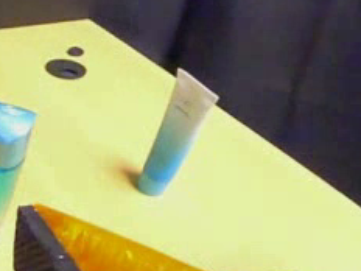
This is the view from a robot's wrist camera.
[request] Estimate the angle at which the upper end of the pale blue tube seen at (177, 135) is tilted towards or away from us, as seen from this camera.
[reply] Towards by 45°
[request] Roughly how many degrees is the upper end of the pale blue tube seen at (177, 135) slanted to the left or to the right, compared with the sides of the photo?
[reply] Right by 24°
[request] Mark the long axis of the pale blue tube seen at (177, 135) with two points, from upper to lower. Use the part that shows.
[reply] (202, 74) and (148, 195)
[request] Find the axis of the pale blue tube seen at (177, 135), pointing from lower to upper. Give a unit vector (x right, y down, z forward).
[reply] x=0.26, y=-0.68, z=-0.69
